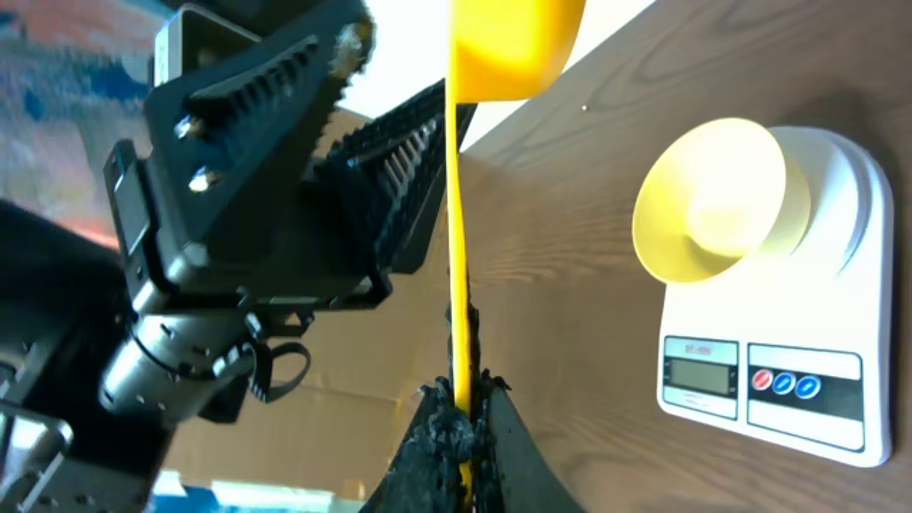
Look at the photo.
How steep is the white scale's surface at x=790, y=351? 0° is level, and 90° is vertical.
7°
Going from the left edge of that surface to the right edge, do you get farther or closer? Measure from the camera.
Closer
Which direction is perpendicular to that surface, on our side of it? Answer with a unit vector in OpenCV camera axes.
[-0.92, -0.15, -0.37]
